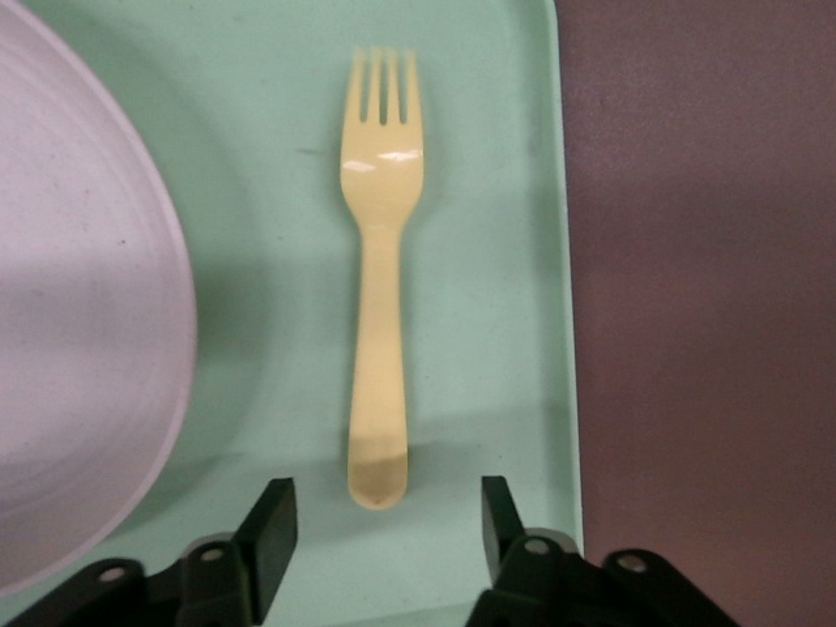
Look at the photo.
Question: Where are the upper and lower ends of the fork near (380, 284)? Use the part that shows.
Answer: (384, 49) and (377, 508)

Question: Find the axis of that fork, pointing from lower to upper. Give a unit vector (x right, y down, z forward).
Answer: x=0.03, y=-0.98, z=-0.20

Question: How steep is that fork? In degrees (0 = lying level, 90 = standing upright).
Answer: 1 deg.

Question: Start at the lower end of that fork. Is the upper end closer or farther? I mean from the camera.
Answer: Closer.

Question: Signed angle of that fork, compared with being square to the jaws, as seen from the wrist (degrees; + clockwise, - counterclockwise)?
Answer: 2

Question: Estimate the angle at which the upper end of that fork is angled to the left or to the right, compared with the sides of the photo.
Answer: Right by 1 deg.

